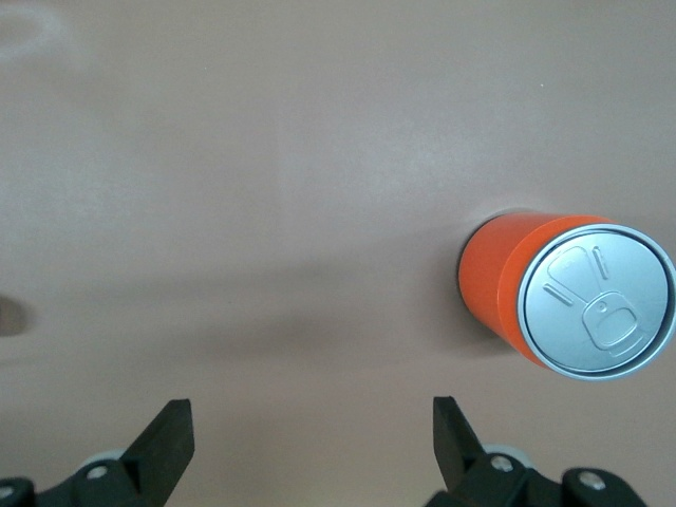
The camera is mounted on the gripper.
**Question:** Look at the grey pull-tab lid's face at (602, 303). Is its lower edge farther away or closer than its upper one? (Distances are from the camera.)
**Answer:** Farther away

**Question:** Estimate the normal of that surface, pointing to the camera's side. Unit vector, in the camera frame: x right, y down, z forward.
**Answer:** x=-0.01, y=0.14, z=-0.99

